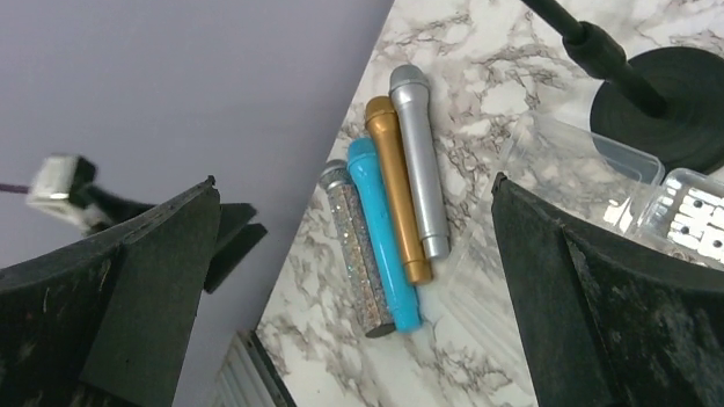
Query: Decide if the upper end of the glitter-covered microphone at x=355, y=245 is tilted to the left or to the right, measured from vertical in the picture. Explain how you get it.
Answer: Ends: upper x=334, y=160; lower x=379, y=337
Result: left
